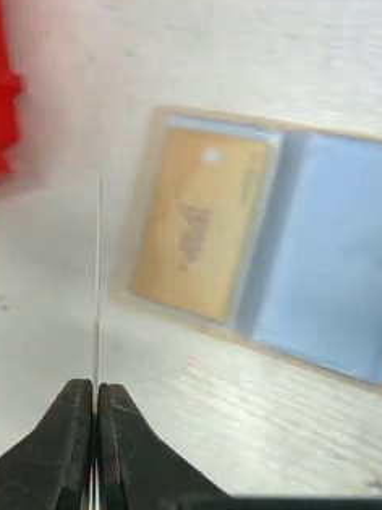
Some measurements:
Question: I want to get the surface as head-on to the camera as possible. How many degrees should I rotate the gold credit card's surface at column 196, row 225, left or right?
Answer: turn it 32° right

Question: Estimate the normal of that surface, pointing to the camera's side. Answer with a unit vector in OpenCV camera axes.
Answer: (-0.53, -0.06, -0.85)

